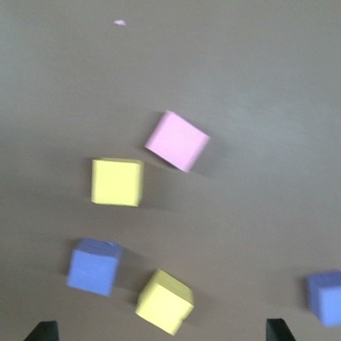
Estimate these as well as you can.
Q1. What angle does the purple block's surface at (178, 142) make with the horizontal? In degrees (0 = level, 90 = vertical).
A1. 0 deg

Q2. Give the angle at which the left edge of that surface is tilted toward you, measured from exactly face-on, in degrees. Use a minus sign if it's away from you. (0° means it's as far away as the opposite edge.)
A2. -1

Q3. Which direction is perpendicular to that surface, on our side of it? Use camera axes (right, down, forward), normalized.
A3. x=-0.04, y=0.10, z=-0.99

